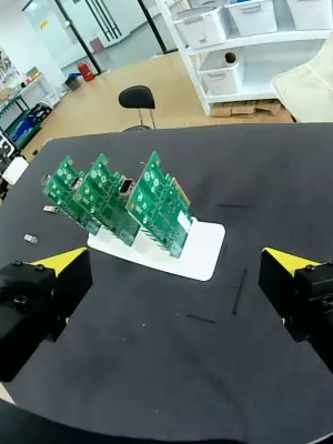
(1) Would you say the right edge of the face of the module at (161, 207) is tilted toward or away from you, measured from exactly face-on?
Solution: Away from me.
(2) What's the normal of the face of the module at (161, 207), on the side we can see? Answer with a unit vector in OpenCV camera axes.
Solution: (0.84, 0.13, -0.53)
